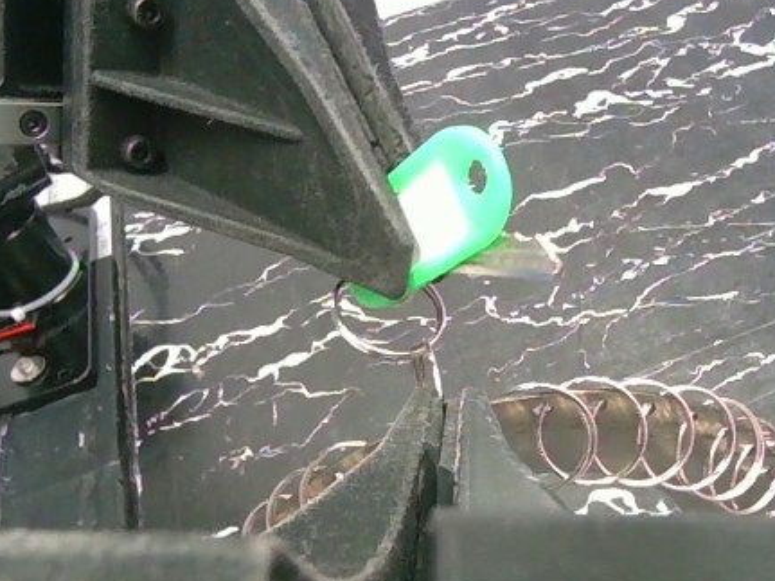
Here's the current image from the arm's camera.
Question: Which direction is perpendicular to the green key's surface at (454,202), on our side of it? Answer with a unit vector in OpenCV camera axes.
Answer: x=-0.72, y=0.15, z=-0.67

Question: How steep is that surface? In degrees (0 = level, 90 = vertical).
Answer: 61 degrees.

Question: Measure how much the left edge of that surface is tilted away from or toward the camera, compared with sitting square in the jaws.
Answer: Away from the camera by 40 degrees.

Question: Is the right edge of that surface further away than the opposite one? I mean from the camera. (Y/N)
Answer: N

